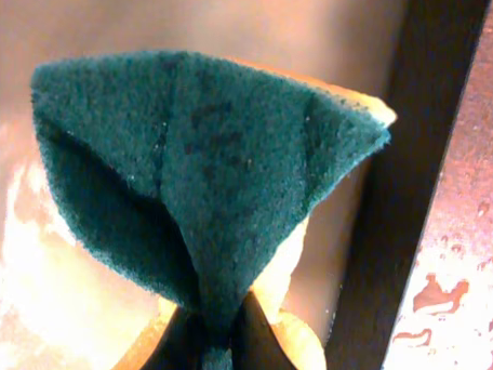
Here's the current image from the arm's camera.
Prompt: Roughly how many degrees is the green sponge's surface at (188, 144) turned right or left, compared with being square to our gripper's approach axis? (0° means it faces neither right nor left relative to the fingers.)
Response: 5 deg left

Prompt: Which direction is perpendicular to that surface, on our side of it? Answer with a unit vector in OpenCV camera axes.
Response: x=-0.01, y=0.00, z=-1.00

